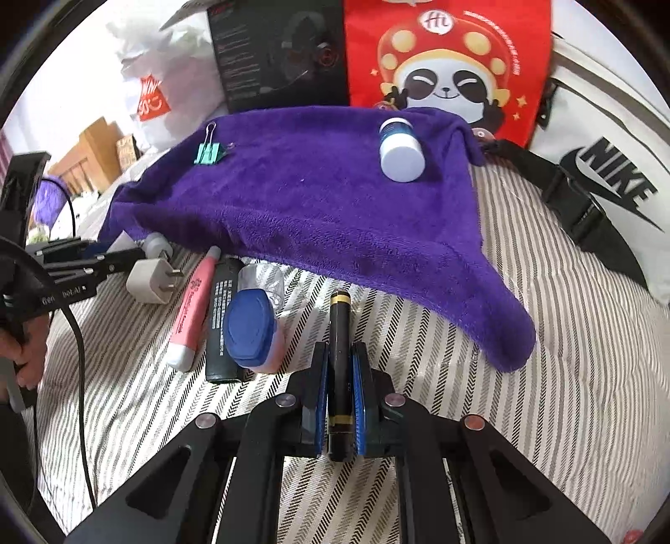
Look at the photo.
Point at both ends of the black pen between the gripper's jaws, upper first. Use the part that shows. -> (339, 291) and (340, 461)
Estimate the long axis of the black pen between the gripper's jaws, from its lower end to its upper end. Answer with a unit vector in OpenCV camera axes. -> (0.01, -0.80, 0.60)
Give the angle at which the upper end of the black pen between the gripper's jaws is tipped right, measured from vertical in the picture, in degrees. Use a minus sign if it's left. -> 0
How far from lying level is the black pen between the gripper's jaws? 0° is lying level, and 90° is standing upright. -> 1°
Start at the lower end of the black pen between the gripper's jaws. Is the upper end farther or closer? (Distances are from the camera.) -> farther
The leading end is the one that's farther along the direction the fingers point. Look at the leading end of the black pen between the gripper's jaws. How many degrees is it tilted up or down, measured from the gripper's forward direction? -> 41° up
